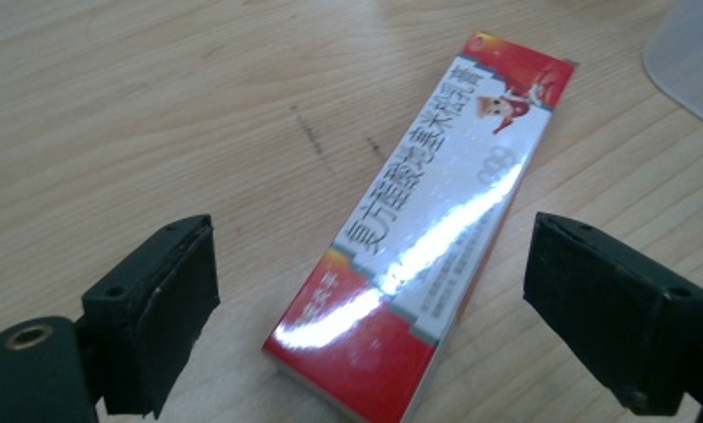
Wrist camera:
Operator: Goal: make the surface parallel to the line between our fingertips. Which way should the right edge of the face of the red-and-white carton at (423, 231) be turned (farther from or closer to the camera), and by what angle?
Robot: turn it farther from the camera by 3°
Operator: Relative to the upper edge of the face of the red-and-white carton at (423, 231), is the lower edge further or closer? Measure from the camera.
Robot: closer
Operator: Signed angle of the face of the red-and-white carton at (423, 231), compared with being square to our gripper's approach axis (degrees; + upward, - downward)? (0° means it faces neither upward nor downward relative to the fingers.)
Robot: 44
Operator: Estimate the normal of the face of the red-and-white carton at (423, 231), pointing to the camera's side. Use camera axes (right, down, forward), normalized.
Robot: x=0.00, y=-0.44, z=-0.90
